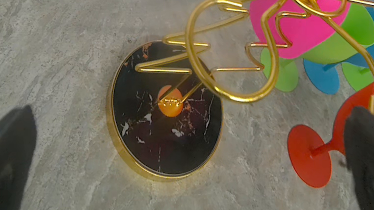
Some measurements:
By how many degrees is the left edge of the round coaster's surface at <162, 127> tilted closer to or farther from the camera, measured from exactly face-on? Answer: Closer to the camera by 22 degrees
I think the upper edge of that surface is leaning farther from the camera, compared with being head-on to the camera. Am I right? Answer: Yes
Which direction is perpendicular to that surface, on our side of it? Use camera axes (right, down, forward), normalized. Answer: x=0.42, y=-0.30, z=-0.86
